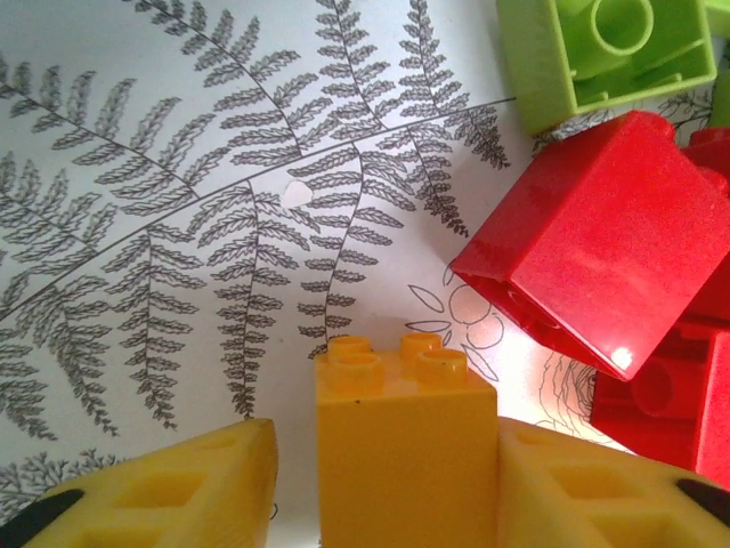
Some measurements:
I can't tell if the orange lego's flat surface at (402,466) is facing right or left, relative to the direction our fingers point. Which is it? Right
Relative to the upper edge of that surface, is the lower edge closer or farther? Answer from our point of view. Farther
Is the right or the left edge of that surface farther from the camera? Right
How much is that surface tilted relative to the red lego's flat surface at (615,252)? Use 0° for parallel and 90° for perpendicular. 3 deg
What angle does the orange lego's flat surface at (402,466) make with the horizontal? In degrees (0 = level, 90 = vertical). 2 deg
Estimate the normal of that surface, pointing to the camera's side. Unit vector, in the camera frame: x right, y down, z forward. (0.12, 0.10, -0.99)
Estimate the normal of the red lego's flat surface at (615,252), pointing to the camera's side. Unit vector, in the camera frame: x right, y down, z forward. (0.10, 0.06, -0.99)
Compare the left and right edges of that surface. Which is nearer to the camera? Left
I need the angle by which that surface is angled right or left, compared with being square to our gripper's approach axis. Right by 7 deg
